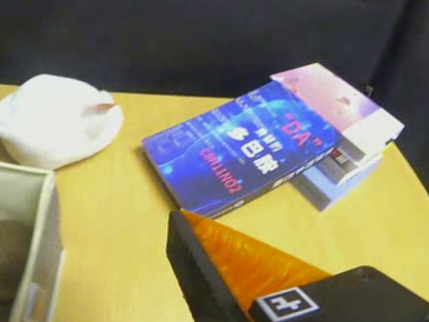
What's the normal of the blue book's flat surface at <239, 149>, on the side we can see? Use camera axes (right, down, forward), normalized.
x=0.02, y=-0.57, z=-0.82
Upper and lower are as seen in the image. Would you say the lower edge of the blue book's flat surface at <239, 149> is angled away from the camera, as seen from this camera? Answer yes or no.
no
